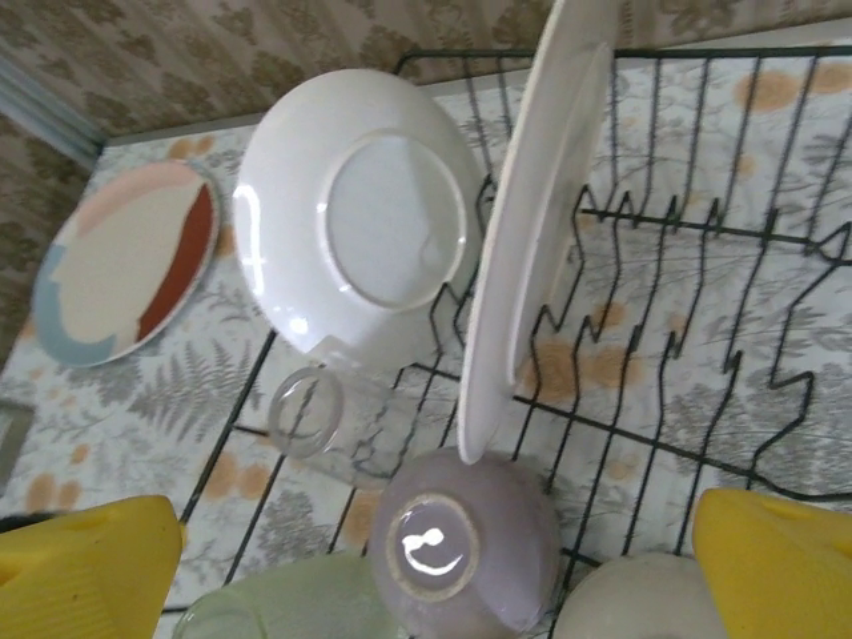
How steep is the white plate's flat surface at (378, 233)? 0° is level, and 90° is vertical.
63 deg.

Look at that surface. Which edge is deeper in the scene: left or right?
The right edge.

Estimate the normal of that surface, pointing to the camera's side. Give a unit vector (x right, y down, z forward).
x=0.60, y=0.07, z=-0.80

